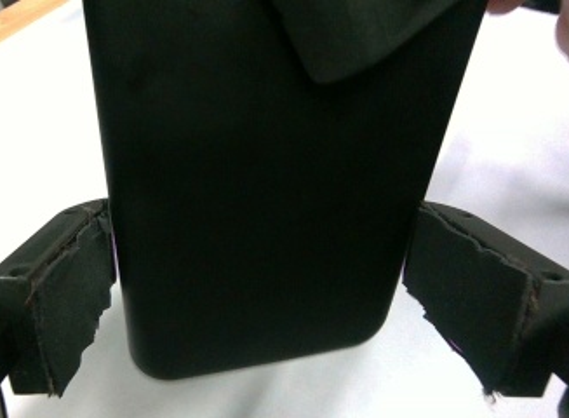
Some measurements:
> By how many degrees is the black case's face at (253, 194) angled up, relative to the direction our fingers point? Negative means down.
-9
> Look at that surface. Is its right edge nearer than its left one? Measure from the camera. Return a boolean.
False
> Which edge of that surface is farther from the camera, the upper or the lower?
Lower
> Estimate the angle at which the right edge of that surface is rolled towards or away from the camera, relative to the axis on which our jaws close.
Away by 10°
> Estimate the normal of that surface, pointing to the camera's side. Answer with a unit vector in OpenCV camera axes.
[0.31, 0.44, -0.84]
